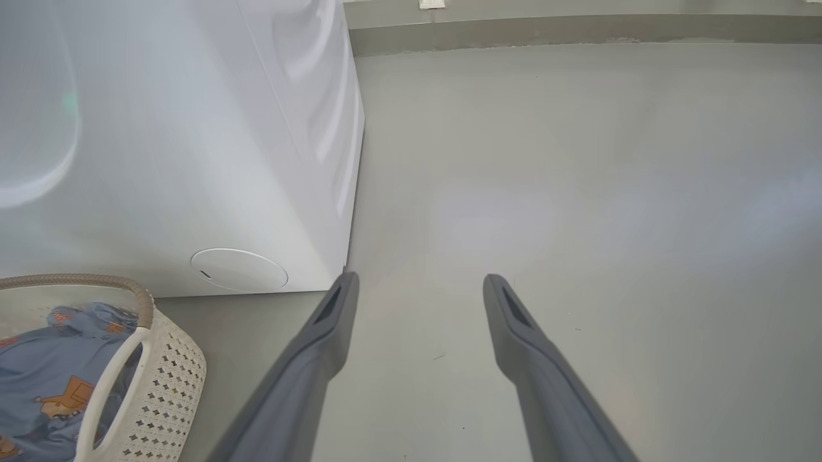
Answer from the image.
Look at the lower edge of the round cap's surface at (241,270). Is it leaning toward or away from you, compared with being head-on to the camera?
away from me

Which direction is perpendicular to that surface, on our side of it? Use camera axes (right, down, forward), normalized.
(0.03, 0.81, -0.59)

